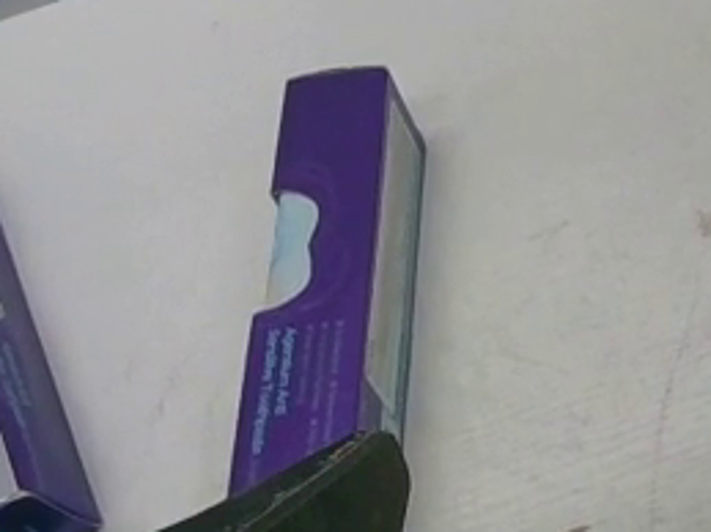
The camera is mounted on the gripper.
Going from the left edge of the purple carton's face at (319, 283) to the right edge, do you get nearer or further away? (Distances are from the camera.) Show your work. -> Normal (right, down, forward): x=-0.33, y=-0.54, z=-0.77
Result: Nearer
